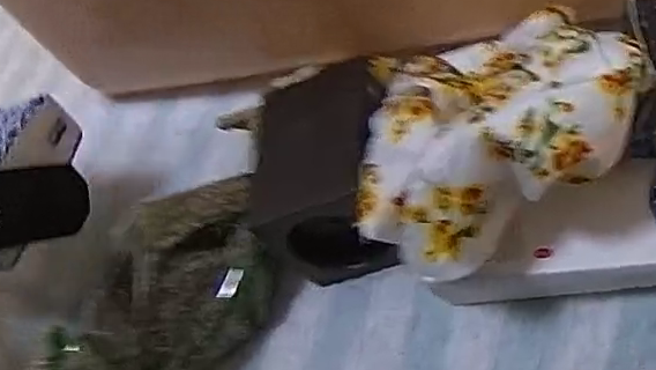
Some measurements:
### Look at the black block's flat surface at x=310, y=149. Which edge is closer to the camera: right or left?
Right

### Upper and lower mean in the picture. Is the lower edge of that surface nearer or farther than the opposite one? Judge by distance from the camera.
Nearer

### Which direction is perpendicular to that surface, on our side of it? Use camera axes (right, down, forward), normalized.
[-0.54, -0.51, -0.67]

